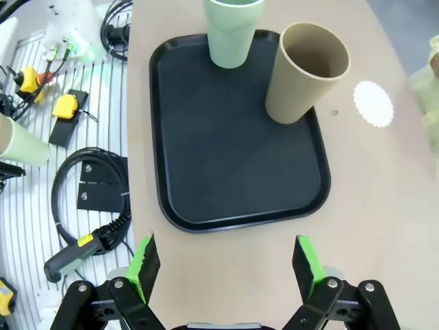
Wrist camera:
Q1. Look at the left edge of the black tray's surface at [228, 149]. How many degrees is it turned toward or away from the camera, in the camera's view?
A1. 3° toward

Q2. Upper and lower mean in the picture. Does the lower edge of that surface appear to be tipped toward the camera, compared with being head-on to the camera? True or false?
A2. true

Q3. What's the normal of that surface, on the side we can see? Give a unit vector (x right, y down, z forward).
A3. (0.01, -0.22, -0.98)

